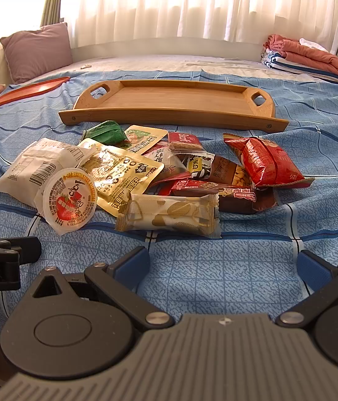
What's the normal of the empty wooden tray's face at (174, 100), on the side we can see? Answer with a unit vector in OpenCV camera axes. [-0.01, -0.77, -0.63]
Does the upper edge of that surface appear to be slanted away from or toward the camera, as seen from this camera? away
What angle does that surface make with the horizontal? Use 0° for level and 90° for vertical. 1°
